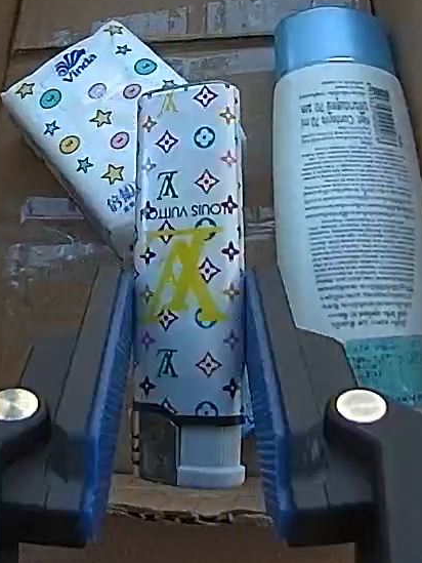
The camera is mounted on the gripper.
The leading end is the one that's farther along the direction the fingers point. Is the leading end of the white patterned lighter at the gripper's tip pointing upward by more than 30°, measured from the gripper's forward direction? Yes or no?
yes
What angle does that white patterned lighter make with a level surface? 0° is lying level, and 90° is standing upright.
7°
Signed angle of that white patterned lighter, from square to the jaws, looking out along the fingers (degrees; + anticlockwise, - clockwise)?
-2
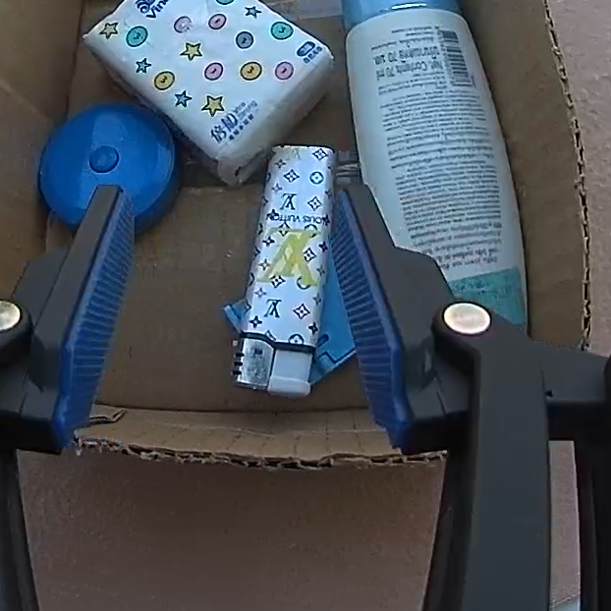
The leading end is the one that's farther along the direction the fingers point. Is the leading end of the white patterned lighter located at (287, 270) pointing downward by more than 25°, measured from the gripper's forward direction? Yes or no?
no
